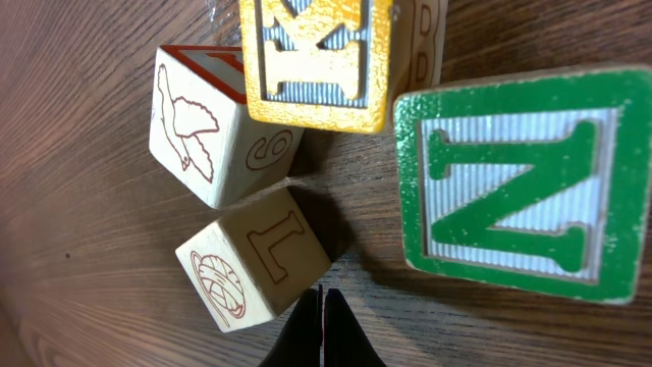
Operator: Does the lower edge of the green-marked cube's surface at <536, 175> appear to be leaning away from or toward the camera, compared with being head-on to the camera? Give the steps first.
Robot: Normal (right, down, forward): [-0.53, 0.31, -0.79]
Result: Away from the camera
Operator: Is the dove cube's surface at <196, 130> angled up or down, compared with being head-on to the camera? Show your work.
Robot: Normal (right, down, forward): [-0.53, 0.30, -0.79]
Result: Down
